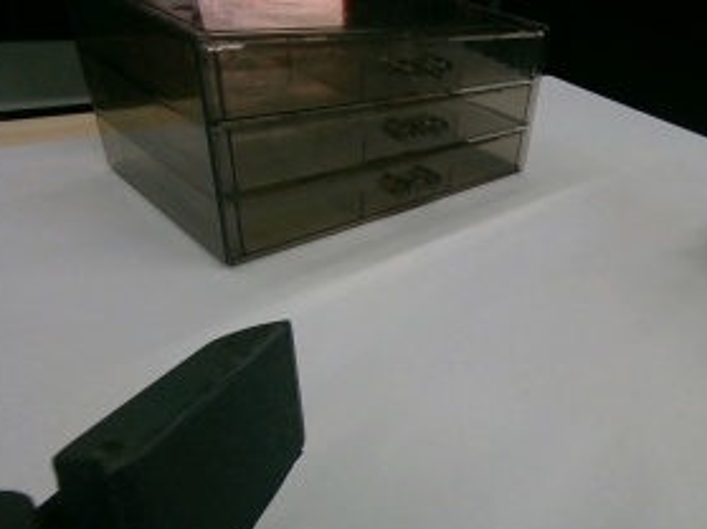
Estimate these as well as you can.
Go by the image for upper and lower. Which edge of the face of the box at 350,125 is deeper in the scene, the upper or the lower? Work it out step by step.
Normal (right, down, forward): [0.60, 0.43, -0.68]
Result: Lower.
